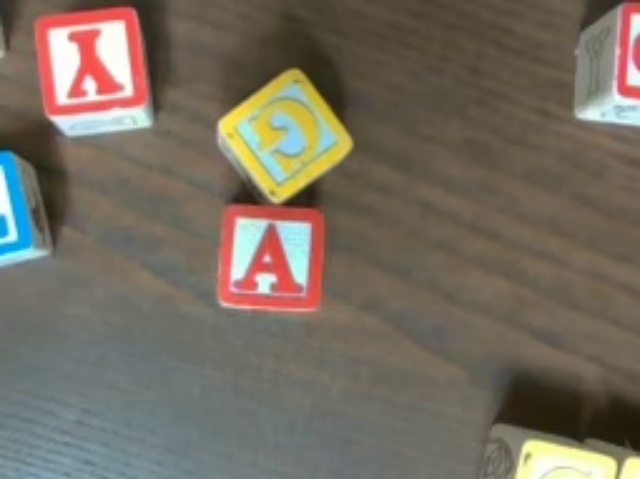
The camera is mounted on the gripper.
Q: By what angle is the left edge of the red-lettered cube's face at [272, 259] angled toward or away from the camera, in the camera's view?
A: 3° toward the camera.
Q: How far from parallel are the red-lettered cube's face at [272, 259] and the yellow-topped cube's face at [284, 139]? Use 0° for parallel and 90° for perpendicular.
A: 0°.
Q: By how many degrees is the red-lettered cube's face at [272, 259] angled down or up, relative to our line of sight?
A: 2° up.
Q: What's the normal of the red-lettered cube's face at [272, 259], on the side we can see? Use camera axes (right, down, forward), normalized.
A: (0.12, -0.05, -0.99)
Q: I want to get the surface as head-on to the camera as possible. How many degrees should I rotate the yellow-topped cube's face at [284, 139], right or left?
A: Turn it 5° left.
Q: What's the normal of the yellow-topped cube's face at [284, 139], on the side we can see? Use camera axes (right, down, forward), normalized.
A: (0.12, -0.05, -0.99)
